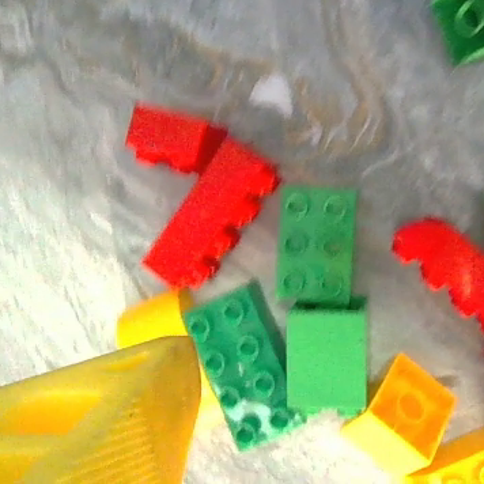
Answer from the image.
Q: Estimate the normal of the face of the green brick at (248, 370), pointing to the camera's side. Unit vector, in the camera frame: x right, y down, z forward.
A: [-0.29, 0.06, -0.96]
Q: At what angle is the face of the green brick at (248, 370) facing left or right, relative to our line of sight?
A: left by 16 degrees
